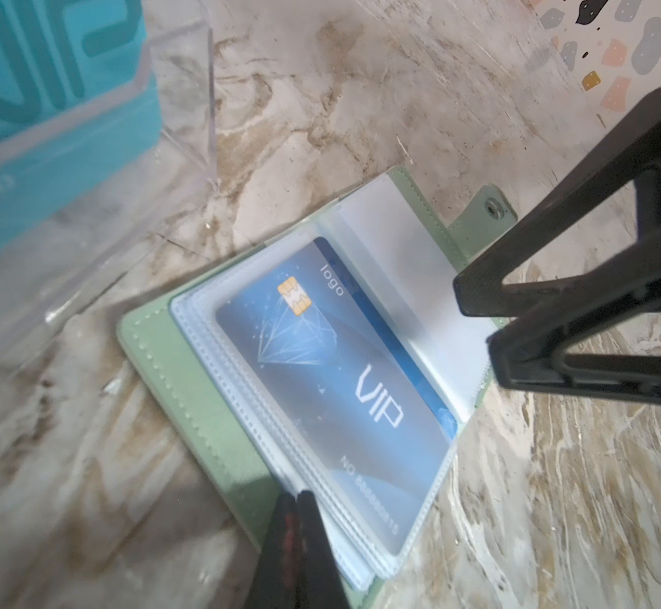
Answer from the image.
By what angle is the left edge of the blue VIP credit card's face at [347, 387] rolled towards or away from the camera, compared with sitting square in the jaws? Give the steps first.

Normal (right, down, forward): x=0.55, y=-0.35, z=-0.76
Line between the fingertips: x=0.99, y=0.00, z=0.12
Result: Towards by 27°

